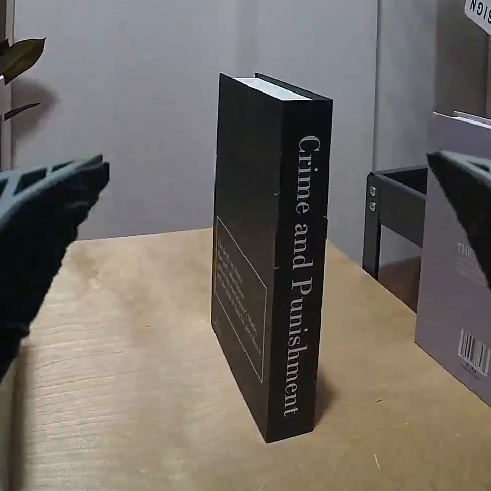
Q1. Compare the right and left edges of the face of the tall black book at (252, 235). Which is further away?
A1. The left edge

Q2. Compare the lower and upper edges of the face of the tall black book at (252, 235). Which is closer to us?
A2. The upper edge

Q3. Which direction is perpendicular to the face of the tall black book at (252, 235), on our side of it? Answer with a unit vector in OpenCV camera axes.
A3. [-0.95, 0.11, -0.30]

